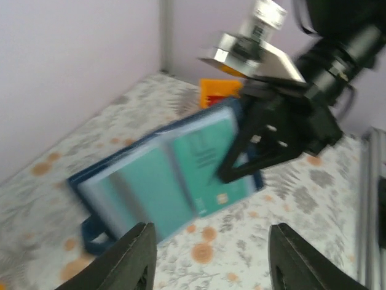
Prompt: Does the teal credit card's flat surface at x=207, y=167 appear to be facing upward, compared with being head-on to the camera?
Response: nope

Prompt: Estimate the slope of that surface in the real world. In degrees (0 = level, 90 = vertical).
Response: 64°

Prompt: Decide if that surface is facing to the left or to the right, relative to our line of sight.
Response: right

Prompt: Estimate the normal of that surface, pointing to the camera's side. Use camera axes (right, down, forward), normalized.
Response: (0.27, 0.30, -0.92)

